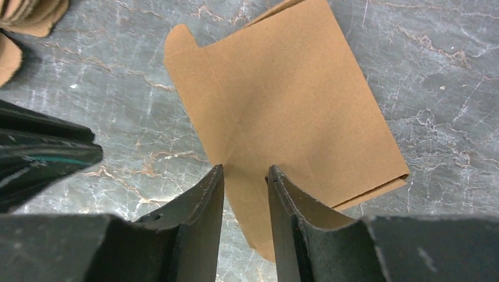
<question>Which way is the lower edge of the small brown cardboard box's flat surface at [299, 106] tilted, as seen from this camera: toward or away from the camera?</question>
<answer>Toward</answer>
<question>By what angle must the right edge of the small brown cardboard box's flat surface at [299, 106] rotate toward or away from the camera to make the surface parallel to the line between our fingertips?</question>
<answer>Turn it 4° toward the camera</answer>
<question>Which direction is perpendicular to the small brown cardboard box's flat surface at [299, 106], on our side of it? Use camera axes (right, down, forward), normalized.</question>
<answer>[0.07, -0.10, -0.99]</answer>
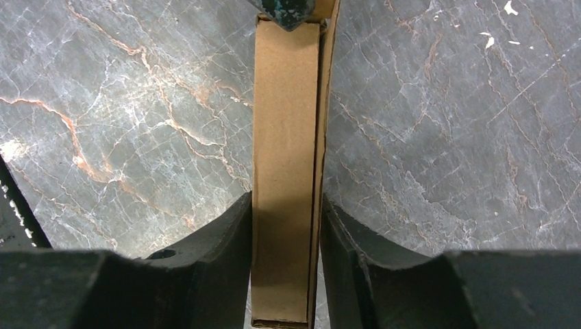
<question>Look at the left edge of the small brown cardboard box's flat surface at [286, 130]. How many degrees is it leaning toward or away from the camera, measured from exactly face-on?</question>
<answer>8° away</answer>
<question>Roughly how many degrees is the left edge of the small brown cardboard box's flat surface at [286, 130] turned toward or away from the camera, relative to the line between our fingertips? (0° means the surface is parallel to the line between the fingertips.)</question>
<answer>7° away</answer>
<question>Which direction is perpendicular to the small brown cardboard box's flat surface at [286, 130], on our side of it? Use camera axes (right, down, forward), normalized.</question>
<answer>[-0.13, 0.18, -0.98]</answer>
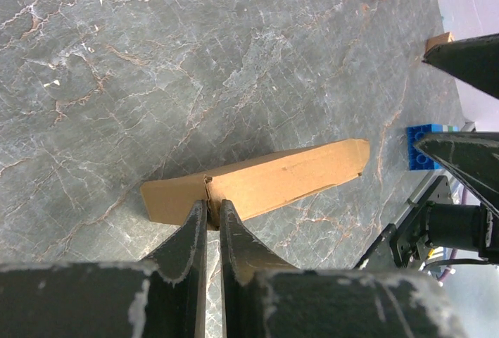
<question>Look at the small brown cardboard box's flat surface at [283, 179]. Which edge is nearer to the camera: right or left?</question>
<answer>Left</answer>
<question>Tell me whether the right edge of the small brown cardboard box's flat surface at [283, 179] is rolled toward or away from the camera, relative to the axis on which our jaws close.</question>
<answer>Away</answer>
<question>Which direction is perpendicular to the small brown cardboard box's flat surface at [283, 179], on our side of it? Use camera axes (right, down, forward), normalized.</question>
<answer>[0.64, -0.04, -0.77]</answer>
